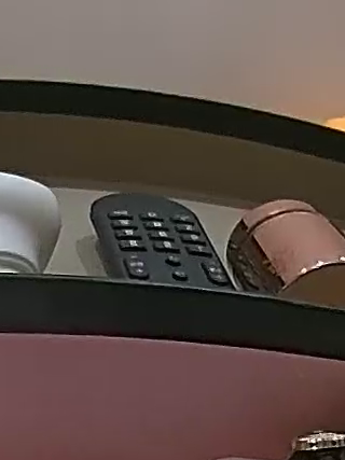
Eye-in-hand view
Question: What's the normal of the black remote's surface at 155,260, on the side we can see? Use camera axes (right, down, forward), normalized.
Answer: [0.16, -0.88, -0.45]

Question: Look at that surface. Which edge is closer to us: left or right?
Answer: Left.

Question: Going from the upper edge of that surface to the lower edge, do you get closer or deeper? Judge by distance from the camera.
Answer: Closer.

